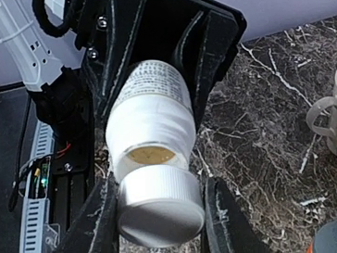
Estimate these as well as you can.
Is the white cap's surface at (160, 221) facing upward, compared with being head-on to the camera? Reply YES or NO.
NO

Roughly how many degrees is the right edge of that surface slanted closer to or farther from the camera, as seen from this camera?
farther from the camera by 4 degrees

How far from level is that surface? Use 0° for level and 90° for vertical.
73 degrees

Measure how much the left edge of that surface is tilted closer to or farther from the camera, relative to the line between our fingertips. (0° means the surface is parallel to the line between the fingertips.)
closer to the camera by 3 degrees

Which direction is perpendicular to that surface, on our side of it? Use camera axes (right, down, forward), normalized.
(0.07, 0.51, -0.86)

